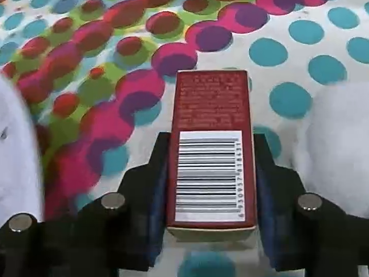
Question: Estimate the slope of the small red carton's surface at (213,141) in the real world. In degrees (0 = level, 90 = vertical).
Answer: 1 degree

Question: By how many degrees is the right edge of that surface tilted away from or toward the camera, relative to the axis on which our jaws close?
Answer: 3 degrees toward

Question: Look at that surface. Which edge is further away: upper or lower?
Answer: Upper

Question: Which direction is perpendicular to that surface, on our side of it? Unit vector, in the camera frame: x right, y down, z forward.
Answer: [-0.11, -0.48, -0.87]

